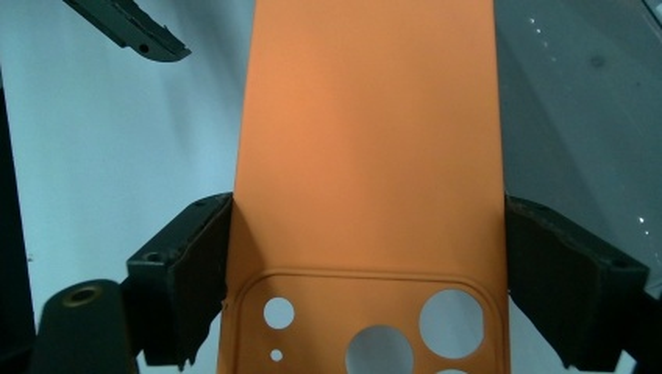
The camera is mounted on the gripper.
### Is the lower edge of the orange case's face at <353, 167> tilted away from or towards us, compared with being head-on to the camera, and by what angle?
towards us by 13°

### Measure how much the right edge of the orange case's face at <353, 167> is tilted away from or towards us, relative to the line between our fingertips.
towards us by 1°

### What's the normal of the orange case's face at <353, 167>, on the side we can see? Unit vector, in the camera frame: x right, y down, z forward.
[-0.01, -0.16, -0.99]

